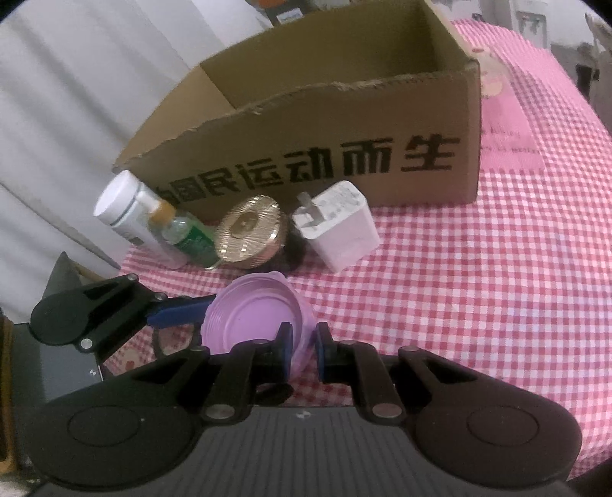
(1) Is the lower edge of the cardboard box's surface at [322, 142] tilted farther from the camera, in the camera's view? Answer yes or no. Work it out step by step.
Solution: Normal (right, down, forward): (-0.18, 0.89, -0.42)
Result: yes
